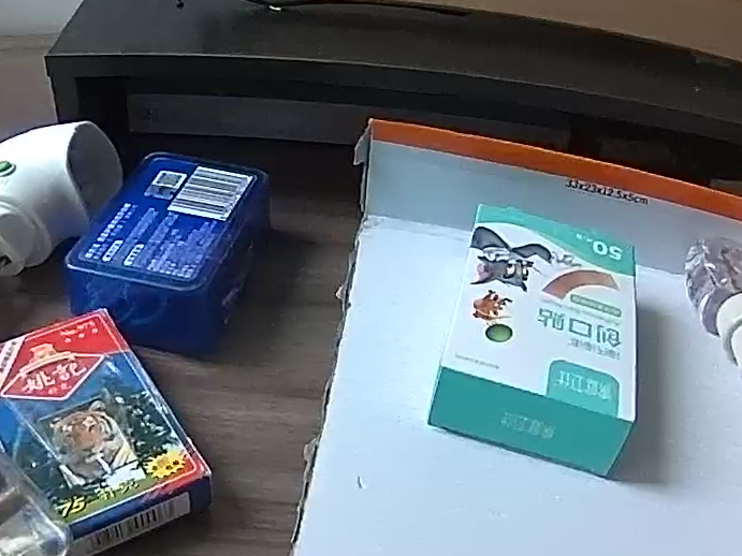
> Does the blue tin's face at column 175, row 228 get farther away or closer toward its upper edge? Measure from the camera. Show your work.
Normal (right, down, forward): (0.11, -0.77, -0.63)
Result: Farther away.
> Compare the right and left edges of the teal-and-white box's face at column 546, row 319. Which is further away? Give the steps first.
Normal (right, down, forward): (0.10, -0.76, -0.65)
Result: The right edge.
